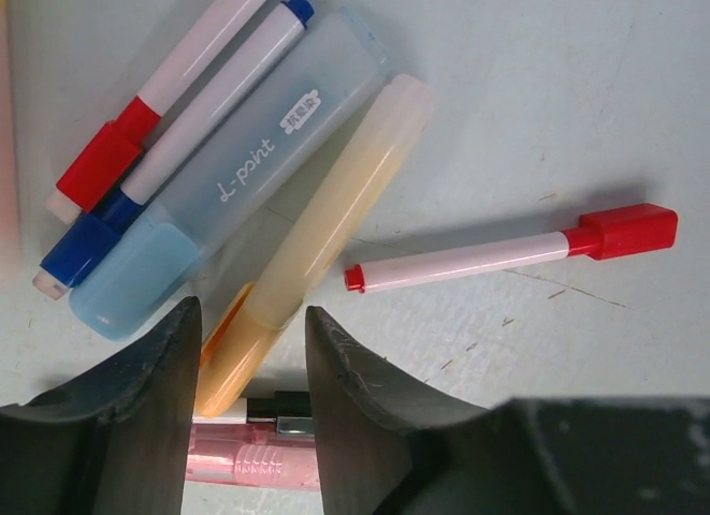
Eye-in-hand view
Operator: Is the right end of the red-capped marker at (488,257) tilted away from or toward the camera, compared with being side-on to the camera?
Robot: Away
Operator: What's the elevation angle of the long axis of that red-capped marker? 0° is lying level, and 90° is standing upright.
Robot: 1°
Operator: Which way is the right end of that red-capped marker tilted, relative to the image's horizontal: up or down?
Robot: Up
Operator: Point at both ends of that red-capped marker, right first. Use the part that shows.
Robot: (679,223) and (345,282)
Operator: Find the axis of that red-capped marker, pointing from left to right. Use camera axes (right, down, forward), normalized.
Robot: [0.97, -0.17, 0.18]
